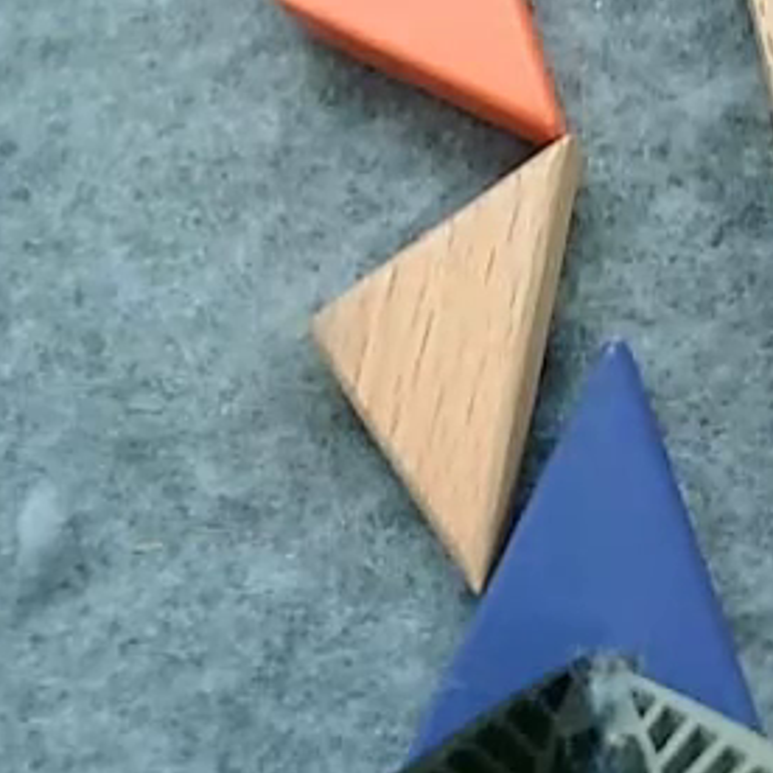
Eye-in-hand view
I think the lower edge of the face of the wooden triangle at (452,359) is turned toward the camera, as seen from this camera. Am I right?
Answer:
yes
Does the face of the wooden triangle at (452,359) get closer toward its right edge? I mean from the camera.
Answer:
yes
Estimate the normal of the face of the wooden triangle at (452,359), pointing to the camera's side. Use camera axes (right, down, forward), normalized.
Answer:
[-0.33, -0.15, -0.93]
